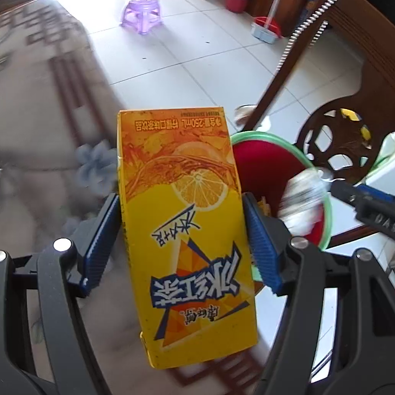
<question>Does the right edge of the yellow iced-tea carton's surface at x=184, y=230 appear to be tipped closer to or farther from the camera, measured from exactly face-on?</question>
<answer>farther</answer>
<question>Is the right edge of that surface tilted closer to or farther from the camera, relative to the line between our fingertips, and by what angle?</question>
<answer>farther by 9°</answer>
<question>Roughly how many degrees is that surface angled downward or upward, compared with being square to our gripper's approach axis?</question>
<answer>up by 37°</answer>
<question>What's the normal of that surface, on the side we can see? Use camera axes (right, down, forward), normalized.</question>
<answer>(0.23, -0.13, -0.96)</answer>
